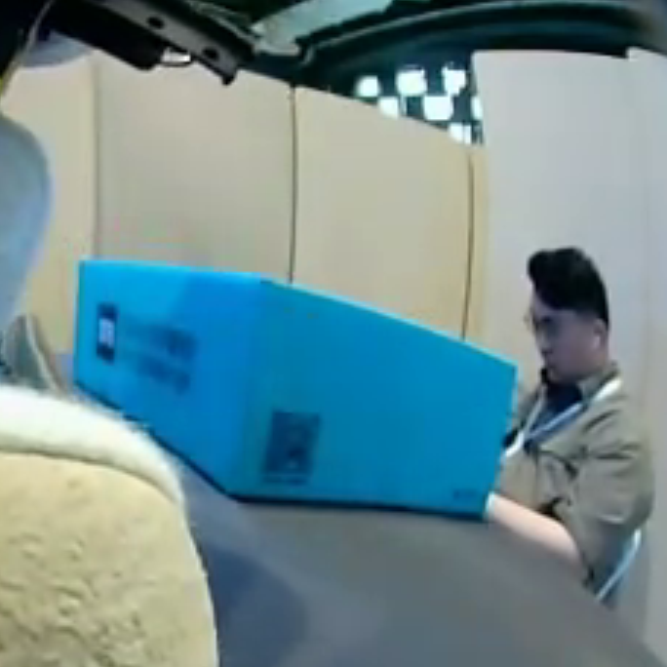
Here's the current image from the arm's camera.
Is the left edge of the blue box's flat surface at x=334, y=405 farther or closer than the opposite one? Closer.
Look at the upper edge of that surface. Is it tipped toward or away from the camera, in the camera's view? Toward.
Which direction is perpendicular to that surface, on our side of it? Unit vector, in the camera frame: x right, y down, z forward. [0.64, 0.15, -0.76]
